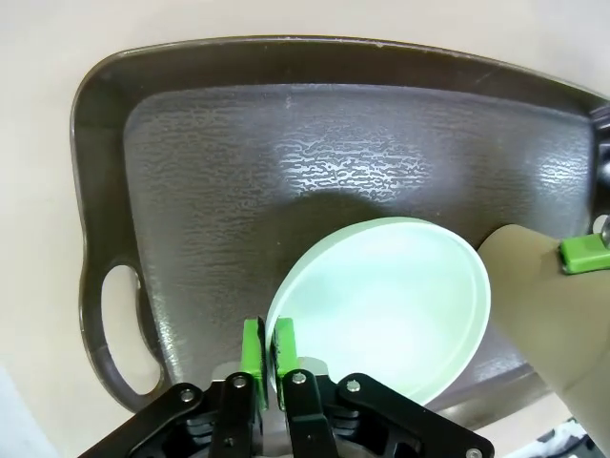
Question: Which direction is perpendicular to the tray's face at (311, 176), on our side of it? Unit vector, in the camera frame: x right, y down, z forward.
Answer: (0.19, 0.28, -0.94)

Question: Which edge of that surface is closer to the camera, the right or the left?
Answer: Left

